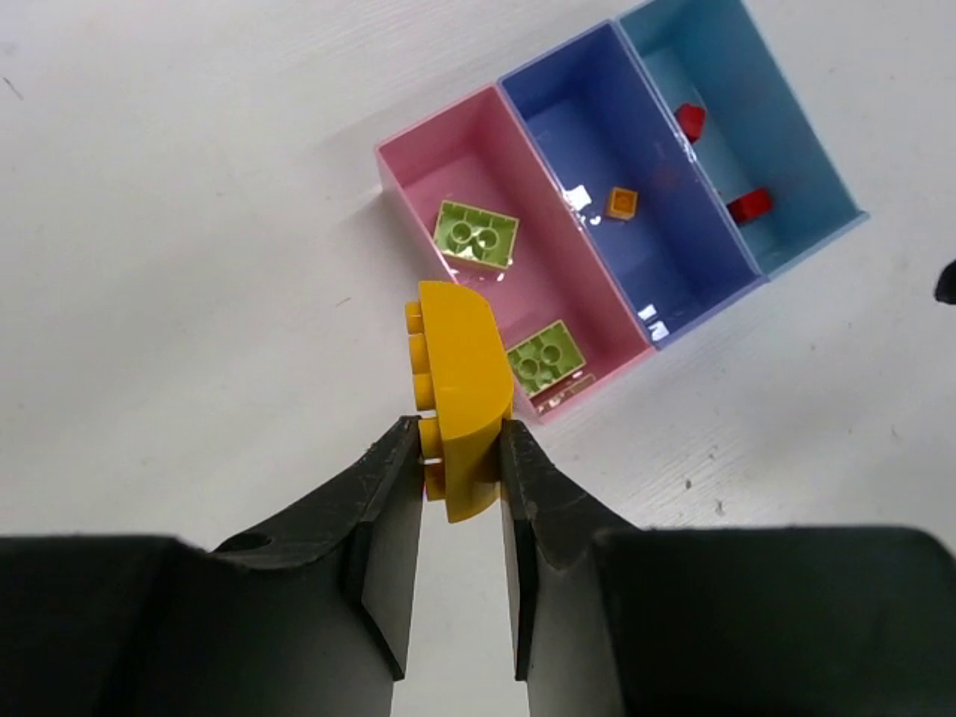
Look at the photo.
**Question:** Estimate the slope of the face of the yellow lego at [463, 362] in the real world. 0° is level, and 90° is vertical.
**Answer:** 46°

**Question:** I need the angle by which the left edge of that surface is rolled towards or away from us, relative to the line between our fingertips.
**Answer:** 4° towards

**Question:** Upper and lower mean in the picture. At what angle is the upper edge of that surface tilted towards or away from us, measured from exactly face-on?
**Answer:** 47° away

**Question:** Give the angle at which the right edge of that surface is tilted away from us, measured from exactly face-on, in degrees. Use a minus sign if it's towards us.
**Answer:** 3

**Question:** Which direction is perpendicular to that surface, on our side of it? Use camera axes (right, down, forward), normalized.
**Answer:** [0.05, -0.74, -0.67]

